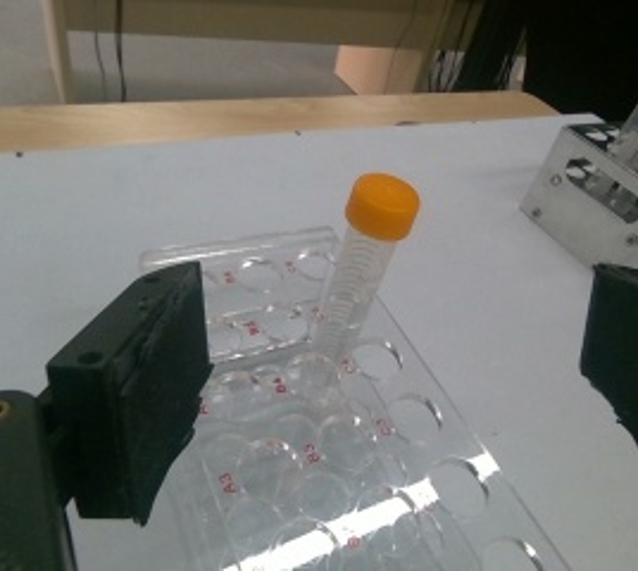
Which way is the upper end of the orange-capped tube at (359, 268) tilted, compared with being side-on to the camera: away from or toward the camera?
toward the camera
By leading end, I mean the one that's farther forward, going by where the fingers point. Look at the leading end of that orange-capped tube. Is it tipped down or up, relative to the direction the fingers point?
down
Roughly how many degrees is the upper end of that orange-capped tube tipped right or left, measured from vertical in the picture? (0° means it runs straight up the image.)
21 deg right
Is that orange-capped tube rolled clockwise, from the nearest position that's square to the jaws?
yes
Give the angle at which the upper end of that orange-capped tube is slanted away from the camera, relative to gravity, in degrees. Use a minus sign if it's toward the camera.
4
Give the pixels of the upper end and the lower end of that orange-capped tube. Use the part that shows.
(394, 176) and (325, 358)
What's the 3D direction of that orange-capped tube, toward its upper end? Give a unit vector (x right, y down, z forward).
x=0.24, y=-0.74, z=-0.63
